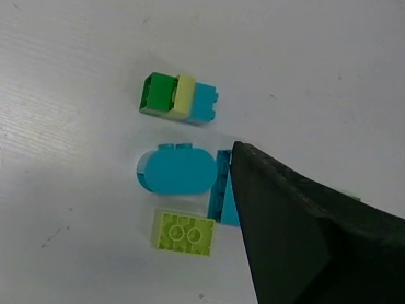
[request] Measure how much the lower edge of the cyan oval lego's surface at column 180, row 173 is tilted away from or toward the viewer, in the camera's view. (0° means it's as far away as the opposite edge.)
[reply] 3° away
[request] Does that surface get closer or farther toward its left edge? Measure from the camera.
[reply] closer
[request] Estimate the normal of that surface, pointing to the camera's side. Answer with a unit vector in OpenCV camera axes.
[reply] x=0.33, y=0.01, z=-0.94
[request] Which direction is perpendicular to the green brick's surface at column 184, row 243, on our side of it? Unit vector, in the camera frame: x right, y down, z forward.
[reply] x=0.28, y=-0.07, z=-0.96
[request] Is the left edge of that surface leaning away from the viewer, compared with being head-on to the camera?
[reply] no
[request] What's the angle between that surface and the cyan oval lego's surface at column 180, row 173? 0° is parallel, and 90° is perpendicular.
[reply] 5°
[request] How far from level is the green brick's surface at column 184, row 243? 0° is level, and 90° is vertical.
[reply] 5°
